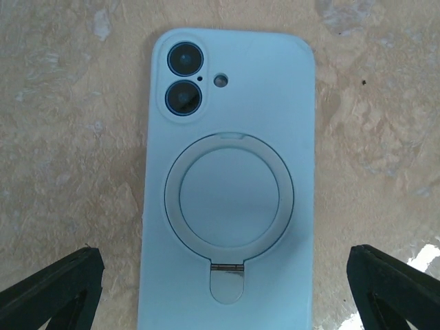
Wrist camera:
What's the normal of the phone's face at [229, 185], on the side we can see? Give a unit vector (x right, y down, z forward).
x=0.03, y=-0.06, z=-1.00
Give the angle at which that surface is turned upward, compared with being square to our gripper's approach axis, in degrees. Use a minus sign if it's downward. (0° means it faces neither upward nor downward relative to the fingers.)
28
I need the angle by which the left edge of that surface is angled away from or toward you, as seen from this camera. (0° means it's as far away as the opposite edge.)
Toward by 4 deg.
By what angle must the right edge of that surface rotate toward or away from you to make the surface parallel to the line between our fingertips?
Turn it toward me by 3 deg.
